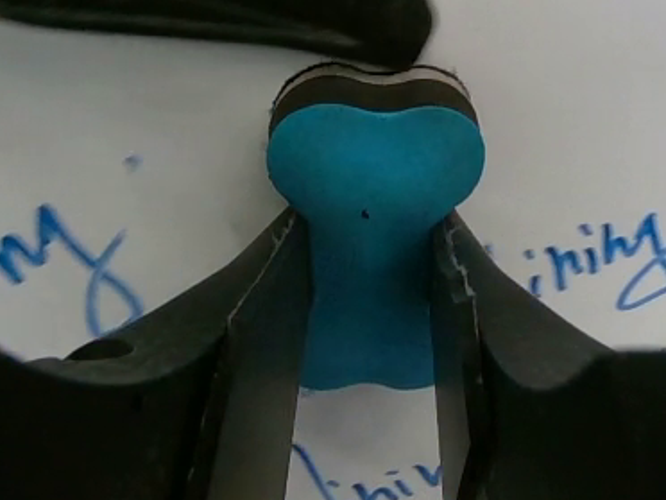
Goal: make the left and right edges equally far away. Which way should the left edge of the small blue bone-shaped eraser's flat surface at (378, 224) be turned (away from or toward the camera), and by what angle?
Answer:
Turn it away from the camera by 4°.
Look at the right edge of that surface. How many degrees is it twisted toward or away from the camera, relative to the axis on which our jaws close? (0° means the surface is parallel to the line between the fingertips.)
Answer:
Away by 5°.
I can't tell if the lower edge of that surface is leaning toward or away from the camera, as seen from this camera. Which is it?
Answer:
Away.
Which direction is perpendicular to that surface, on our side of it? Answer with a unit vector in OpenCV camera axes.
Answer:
(0.00, 0.63, -0.78)
